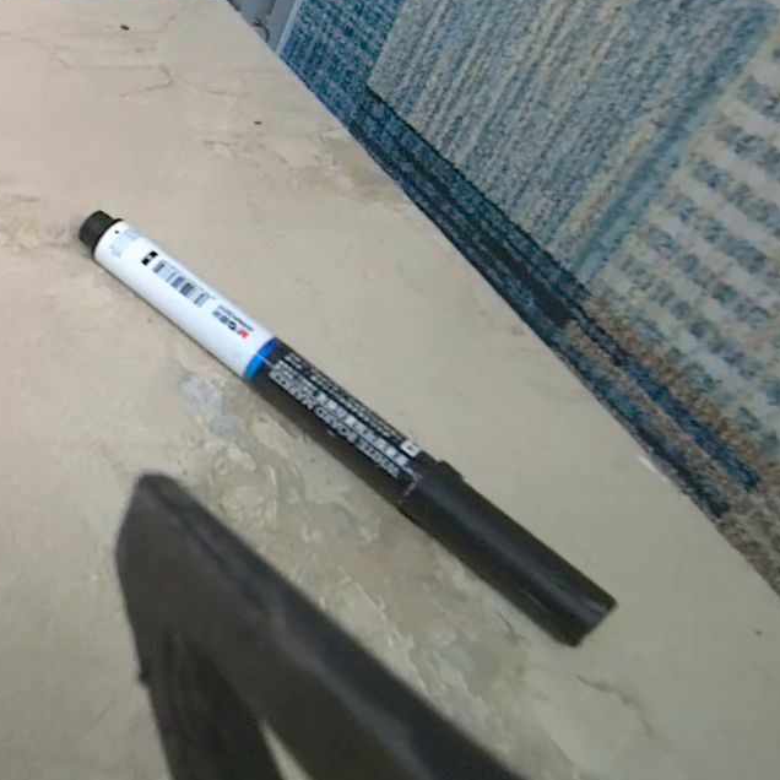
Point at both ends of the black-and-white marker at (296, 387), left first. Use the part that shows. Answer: (85, 219) and (599, 627)
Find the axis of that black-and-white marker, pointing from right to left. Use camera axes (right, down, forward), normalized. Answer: x=-0.79, y=-0.61, z=0.10
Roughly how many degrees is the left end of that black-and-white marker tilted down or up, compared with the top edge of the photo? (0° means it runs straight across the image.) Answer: Up by 38 deg.
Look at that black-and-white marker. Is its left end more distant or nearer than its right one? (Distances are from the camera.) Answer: More distant.
